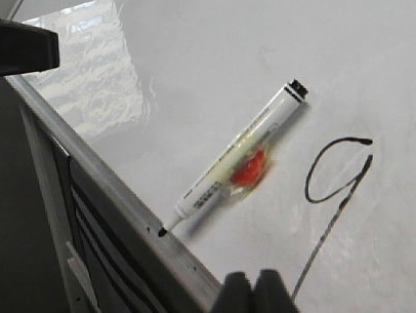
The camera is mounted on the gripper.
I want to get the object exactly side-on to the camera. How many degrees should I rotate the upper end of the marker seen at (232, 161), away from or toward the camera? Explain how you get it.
Ends: upper (304, 86); lower (159, 236)
Axis, lower to upper (right, down, forward): [0.68, -0.71, -0.18]
Result: Turn it away from the camera by 9°
